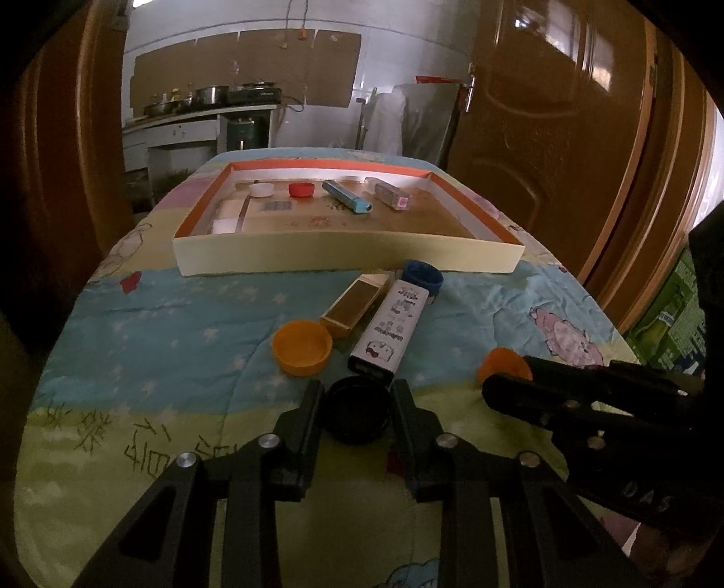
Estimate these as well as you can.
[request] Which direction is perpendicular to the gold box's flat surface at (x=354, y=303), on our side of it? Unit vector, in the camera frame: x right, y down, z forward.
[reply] [0.20, -0.74, -0.64]
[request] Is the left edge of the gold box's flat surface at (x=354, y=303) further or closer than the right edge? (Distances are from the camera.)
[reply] closer
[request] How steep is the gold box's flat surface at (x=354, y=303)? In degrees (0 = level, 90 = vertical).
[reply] 3°
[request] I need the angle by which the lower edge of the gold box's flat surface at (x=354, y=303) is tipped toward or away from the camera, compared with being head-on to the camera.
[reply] toward by 47°
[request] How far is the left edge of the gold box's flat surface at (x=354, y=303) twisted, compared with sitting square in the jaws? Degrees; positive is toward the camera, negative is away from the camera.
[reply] 10
